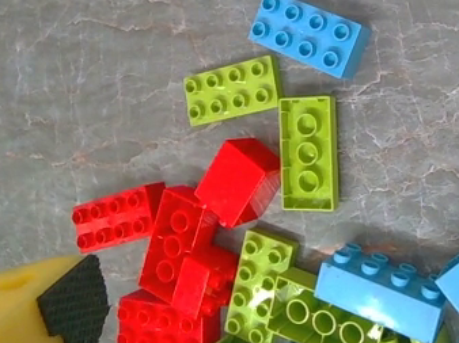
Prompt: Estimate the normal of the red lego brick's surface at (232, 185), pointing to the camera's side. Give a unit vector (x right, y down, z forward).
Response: [-0.52, 0.08, -0.85]

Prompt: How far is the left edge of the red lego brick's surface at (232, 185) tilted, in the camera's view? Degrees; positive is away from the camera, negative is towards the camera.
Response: 31

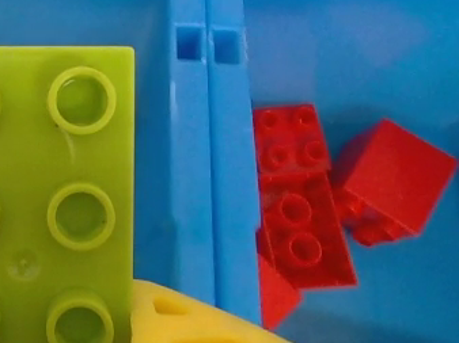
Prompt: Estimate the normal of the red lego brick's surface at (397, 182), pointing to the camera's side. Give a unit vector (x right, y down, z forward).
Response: [0.28, -0.28, -0.92]

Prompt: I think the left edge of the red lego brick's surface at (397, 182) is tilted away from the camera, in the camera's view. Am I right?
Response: no

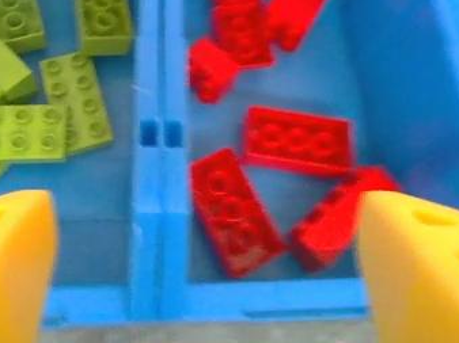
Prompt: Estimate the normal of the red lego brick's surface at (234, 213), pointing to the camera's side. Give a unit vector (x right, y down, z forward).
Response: [0.15, -0.22, -0.96]

